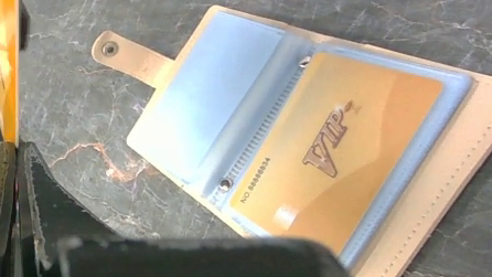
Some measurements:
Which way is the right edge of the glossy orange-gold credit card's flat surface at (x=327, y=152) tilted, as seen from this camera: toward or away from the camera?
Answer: toward the camera
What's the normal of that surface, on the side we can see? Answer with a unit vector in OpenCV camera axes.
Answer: x=-0.54, y=-0.30, z=-0.79
